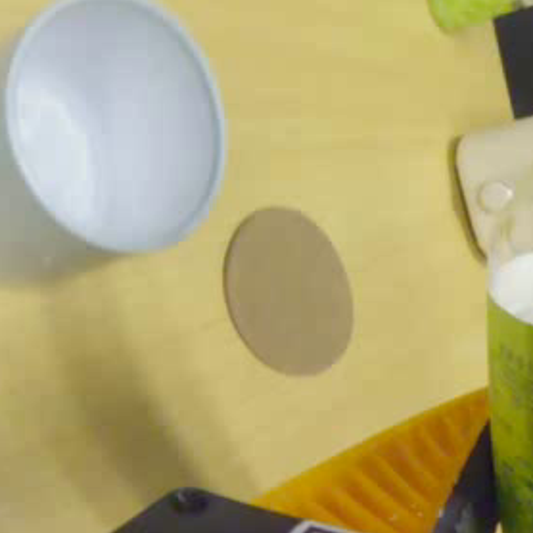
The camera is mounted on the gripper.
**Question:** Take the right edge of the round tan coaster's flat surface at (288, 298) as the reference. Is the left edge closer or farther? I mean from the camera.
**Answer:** Closer

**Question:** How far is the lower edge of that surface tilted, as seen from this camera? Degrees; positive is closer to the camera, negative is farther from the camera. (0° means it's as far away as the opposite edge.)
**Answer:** 4

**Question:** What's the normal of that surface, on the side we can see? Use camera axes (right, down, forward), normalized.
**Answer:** (0.76, -0.06, -0.64)

